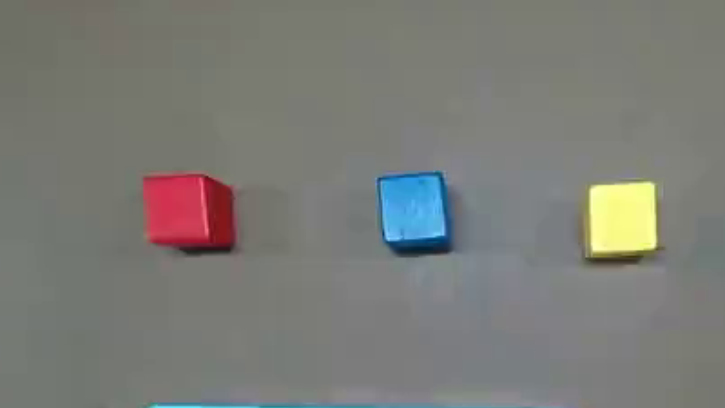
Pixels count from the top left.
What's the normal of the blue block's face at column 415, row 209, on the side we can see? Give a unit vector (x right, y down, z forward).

(-0.24, -0.19, -0.95)

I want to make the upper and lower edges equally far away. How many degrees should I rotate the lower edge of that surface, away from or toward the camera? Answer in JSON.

{"turn": "away", "degrees": 11}

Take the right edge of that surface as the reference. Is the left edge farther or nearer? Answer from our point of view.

farther

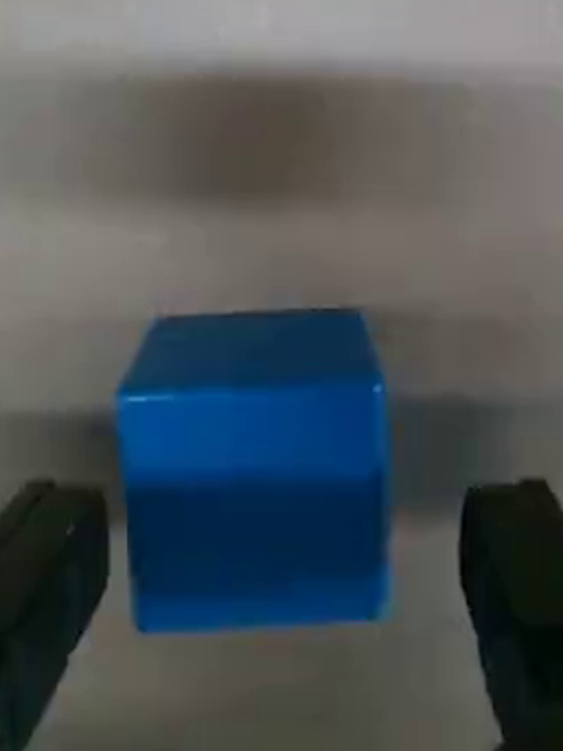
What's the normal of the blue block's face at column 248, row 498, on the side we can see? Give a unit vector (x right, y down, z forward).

(-0.02, 0.29, -0.96)

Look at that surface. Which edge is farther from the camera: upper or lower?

the lower edge

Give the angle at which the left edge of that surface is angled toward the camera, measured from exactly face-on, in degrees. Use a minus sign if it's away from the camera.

-3

